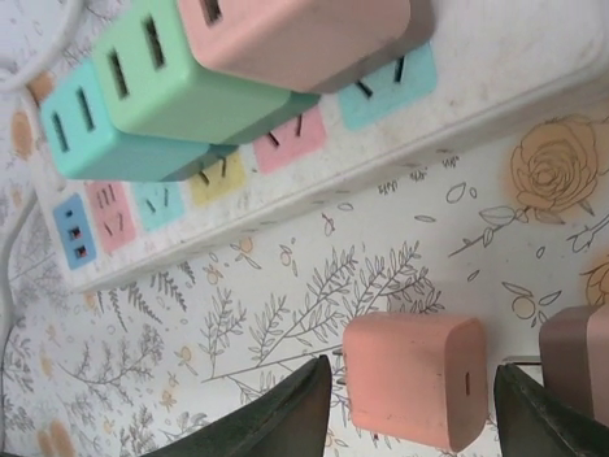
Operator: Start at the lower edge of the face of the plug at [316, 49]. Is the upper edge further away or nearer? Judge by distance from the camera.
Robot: Nearer.
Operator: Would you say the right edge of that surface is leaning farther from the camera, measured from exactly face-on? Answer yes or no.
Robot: Yes.
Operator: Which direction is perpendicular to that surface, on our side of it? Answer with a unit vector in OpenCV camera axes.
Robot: x=0.23, y=0.97, z=-0.09
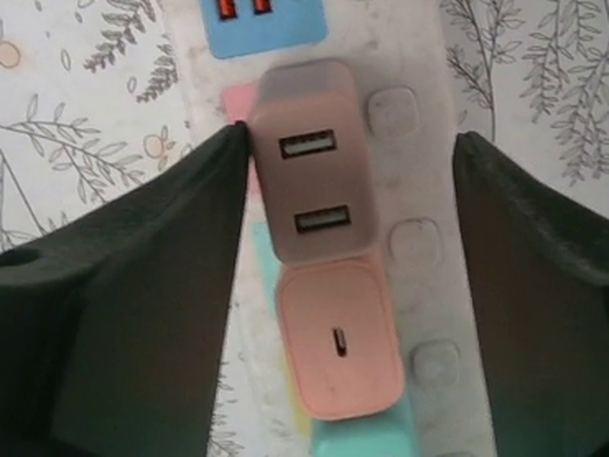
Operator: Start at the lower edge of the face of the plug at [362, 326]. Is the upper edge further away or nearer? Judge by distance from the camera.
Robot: Nearer.
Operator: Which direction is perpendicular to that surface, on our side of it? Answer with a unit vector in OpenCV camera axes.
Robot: x=-0.06, y=0.39, z=-0.92
